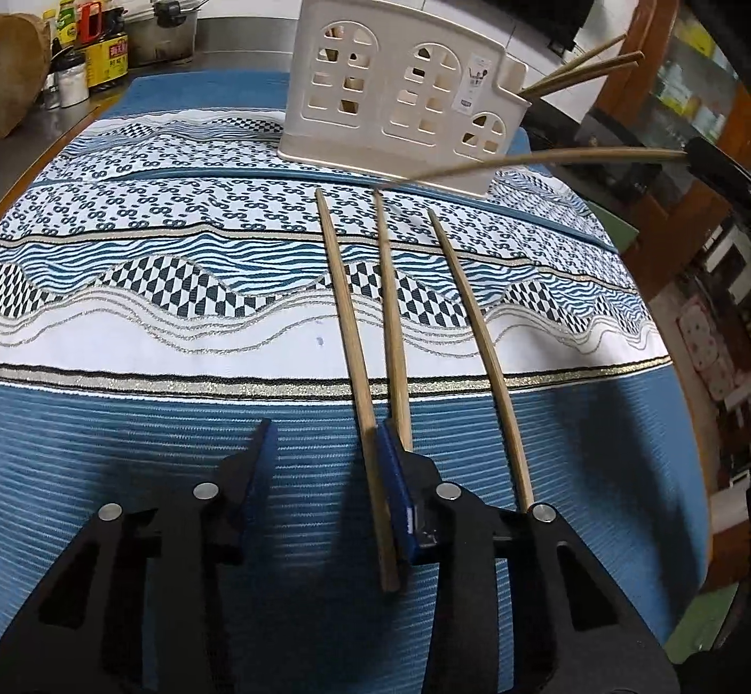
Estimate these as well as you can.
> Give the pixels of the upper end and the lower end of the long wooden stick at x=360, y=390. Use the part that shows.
x=320, y=188 and x=392, y=592
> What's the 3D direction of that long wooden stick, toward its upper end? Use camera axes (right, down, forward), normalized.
x=-0.19, y=-0.87, z=0.45
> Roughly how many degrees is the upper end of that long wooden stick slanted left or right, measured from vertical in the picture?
Left by 10 degrees.
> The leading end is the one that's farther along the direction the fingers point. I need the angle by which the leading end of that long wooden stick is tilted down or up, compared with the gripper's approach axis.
Up by 46 degrees.
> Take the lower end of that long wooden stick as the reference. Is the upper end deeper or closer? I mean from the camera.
Deeper.
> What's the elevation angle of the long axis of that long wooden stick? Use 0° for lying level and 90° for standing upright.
0 degrees.
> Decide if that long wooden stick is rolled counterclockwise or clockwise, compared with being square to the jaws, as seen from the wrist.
Counterclockwise.
